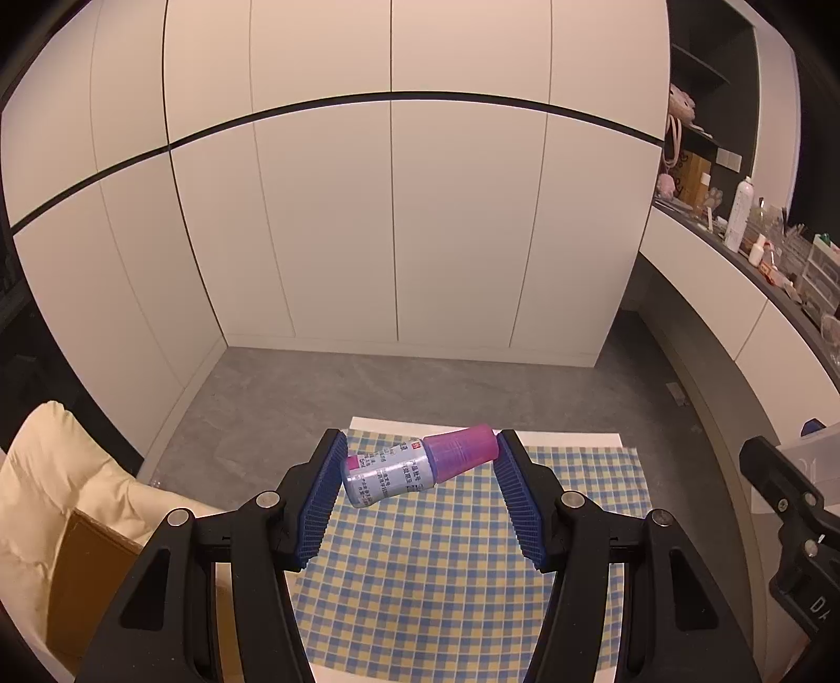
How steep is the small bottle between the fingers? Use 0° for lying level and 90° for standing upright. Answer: 5°.
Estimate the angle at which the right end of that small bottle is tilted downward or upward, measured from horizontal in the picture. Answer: 18° upward.
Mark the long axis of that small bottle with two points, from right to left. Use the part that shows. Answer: (496, 438) and (344, 487)
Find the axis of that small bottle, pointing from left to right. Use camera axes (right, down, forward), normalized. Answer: x=0.95, y=-0.25, z=0.20
